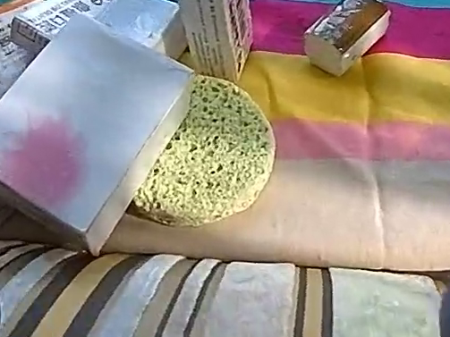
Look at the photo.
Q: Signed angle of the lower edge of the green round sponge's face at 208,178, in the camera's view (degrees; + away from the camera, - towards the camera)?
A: -28
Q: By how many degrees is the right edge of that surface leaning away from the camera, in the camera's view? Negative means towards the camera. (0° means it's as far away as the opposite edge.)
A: -7
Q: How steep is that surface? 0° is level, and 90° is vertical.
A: 2°
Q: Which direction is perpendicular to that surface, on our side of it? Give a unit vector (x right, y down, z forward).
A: (-0.08, -0.48, -0.87)
